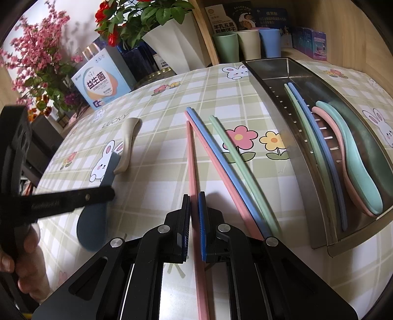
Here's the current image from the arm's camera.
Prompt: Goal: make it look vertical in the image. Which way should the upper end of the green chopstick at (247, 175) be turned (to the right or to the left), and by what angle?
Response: Turn it 29° right.

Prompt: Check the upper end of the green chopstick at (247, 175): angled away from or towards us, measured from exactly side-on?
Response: Away.

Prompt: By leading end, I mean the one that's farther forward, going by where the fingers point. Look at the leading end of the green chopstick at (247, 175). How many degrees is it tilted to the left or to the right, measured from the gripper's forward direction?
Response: 17° left.

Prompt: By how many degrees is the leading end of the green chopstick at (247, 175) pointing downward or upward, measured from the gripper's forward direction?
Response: 34° up.

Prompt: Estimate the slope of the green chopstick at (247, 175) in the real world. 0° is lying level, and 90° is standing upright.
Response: 2°.

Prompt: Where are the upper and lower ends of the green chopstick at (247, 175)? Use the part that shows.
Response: (210, 115) and (279, 238)

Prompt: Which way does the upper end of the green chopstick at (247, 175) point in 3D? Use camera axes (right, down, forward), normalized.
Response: x=-0.26, y=-0.71, z=0.65

